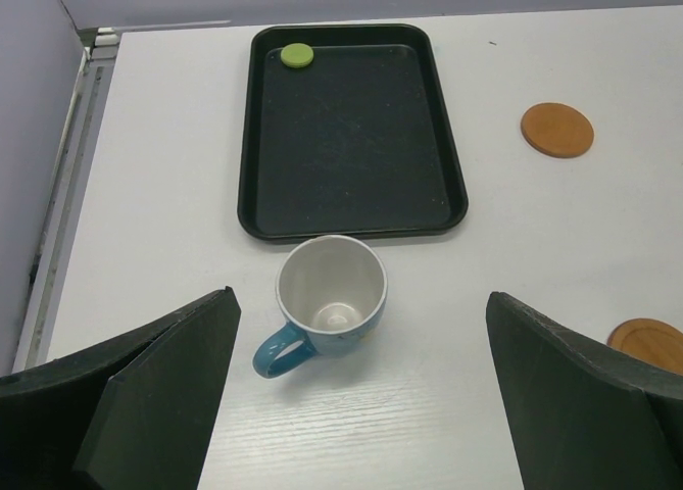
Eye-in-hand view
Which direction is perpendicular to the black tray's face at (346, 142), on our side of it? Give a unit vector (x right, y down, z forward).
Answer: [-0.04, -0.50, -0.86]
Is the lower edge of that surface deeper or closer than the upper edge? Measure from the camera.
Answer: Closer
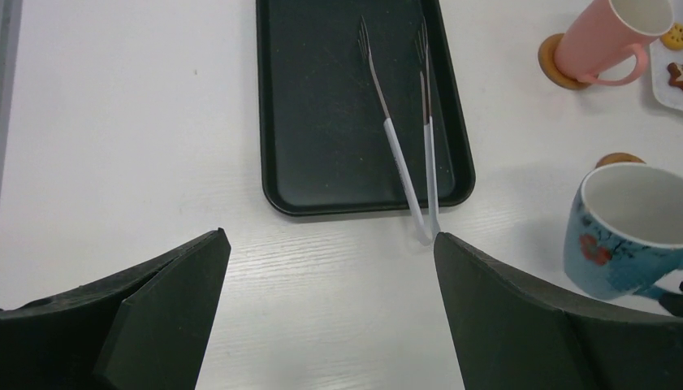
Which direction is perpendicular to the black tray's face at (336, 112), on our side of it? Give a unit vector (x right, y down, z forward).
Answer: [0.12, -0.28, -0.95]
